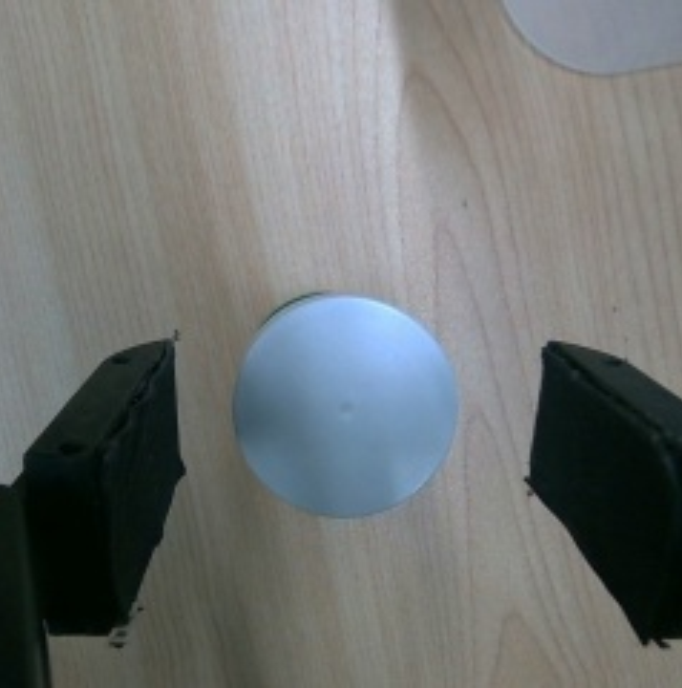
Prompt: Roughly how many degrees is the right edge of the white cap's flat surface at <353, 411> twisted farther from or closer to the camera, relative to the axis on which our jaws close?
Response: 1 degree farther from the camera

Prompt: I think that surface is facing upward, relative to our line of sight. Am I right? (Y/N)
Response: N

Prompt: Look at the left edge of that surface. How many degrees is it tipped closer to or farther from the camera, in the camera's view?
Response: 6 degrees closer to the camera

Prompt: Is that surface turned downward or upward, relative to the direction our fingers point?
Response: upward

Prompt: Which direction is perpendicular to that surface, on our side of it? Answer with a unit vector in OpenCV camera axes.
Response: [0.08, 0.14, -0.99]

